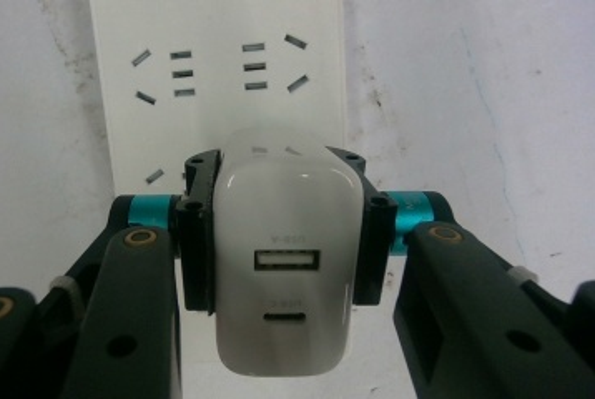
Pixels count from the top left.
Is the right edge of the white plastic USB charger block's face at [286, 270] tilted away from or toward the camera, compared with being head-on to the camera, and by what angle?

Away from the camera by 6°.

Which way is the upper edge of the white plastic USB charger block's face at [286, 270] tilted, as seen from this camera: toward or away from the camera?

Toward the camera.

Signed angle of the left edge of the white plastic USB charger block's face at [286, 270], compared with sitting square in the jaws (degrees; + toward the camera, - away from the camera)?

-1

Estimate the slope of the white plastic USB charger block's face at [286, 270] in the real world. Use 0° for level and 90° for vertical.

8°.

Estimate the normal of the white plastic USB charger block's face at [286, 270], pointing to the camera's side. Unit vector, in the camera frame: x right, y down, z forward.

(0.13, 0.28, -0.95)

